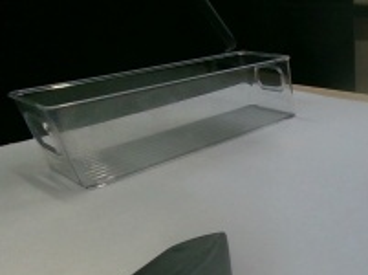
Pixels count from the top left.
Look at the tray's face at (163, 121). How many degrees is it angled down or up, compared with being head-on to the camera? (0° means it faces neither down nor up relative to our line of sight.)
Down by 12°.
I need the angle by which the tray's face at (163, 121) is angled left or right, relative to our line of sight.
Right by 28°.
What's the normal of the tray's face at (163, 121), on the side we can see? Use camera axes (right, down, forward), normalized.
x=0.49, y=0.20, z=-0.85
